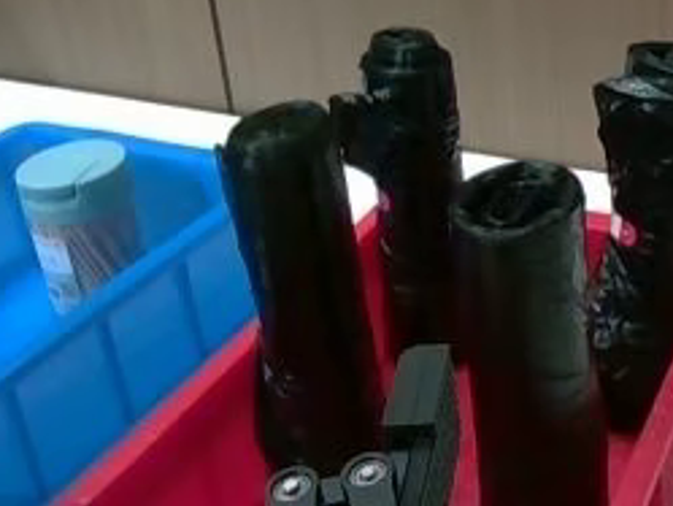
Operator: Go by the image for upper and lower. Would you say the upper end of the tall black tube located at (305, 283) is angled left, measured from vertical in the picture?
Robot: yes
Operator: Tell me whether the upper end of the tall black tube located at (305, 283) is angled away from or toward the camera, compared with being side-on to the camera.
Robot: toward
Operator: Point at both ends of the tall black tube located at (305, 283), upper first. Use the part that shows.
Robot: (278, 104) and (335, 472)
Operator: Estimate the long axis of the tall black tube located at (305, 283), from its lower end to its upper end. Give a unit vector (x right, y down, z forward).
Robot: [-0.14, -0.86, -0.49]
